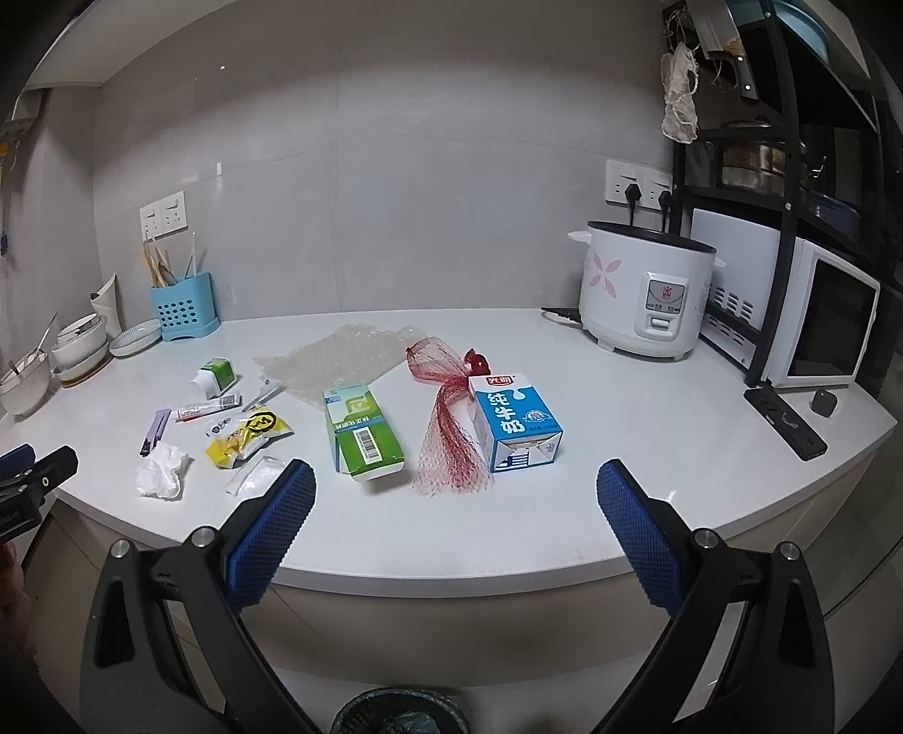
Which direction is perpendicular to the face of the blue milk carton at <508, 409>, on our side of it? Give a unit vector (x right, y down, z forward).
[0.00, -0.88, -0.48]
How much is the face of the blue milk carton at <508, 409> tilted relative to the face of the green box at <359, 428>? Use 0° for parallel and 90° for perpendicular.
2°
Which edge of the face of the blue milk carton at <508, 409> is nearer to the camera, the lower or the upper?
The lower edge
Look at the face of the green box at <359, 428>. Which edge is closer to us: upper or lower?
The lower edge
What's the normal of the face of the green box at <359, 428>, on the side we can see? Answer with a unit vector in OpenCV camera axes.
[0.00, -0.86, -0.50]
